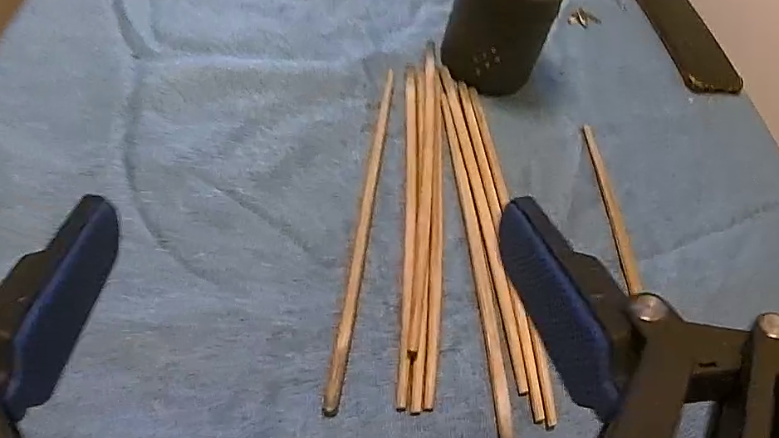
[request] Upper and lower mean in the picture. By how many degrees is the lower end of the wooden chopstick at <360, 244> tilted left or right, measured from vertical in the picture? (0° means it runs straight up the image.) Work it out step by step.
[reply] Ends: lower <326, 416>; upper <388, 69>
Result: Left by 10°.
